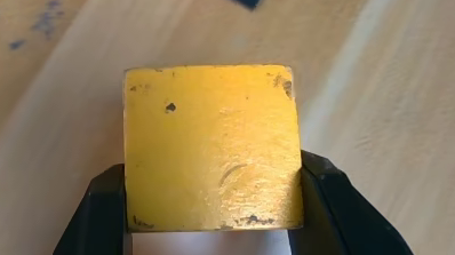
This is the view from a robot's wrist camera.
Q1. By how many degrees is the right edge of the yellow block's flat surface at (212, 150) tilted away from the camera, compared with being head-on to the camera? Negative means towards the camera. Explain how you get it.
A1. Normal (right, down, forward): [0.14, -0.19, -0.97]
Result: 6

